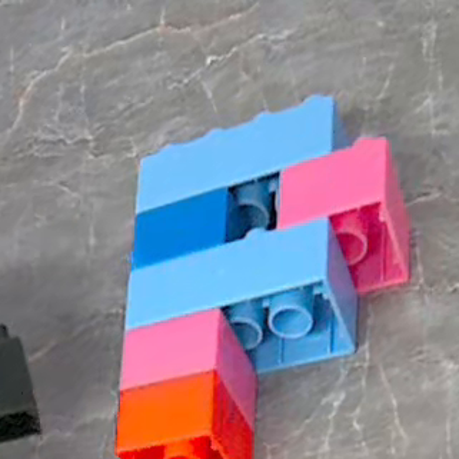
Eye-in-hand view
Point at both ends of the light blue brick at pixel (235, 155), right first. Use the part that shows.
(341, 121) and (132, 188)

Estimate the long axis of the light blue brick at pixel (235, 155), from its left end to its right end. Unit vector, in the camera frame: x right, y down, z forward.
(0.92, -0.21, -0.33)

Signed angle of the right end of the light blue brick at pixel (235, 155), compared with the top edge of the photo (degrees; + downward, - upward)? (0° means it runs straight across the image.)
-18

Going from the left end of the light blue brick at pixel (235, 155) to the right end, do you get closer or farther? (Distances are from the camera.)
Closer

